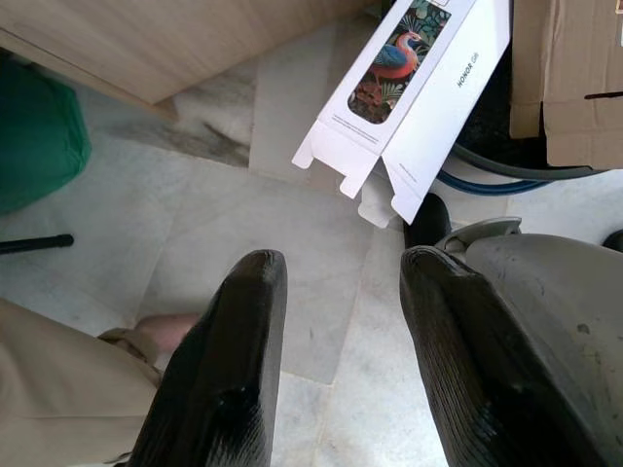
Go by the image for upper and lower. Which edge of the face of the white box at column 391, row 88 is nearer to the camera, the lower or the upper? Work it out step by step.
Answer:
Normal (right, down, forward): [0.04, -0.19, -0.98]
Result: Lower.
